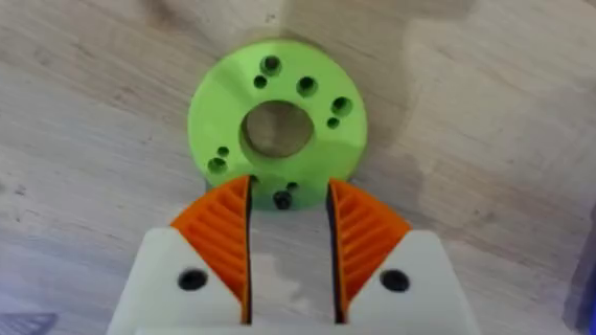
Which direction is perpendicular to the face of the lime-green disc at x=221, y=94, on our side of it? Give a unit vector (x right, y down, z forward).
x=0.09, y=0.37, z=-0.92

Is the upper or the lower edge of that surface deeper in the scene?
the lower edge

